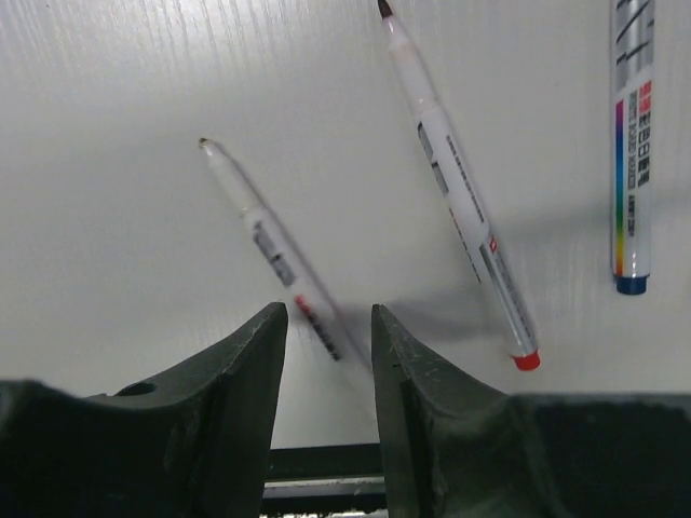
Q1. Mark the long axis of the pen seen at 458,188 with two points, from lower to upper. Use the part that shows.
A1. 533,369 and 378,0

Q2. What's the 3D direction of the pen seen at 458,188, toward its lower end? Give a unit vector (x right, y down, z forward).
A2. [0.44, 0.88, 0.20]

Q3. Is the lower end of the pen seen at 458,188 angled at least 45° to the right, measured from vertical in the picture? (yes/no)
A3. no

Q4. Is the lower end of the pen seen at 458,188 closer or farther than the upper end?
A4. farther

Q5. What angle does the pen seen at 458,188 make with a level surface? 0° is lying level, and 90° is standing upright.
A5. 3°

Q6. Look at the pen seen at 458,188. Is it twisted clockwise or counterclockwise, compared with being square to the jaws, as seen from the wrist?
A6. CCW

